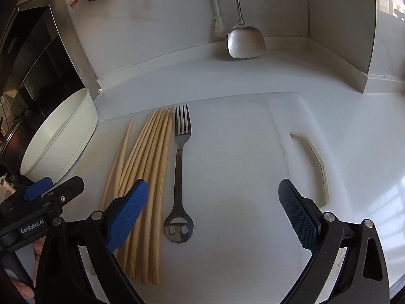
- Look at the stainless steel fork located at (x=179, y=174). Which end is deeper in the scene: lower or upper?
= upper
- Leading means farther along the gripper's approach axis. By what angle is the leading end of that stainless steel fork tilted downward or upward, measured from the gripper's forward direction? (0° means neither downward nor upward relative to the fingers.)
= 33° up
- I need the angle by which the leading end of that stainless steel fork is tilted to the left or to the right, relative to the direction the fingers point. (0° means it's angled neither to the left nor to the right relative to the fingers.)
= 5° left
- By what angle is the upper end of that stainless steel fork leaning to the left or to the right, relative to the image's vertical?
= 3° right
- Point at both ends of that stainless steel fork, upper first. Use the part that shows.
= (x=184, y=105) and (x=178, y=243)
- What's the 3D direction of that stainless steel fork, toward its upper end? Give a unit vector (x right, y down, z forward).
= (-0.03, -0.79, 0.62)
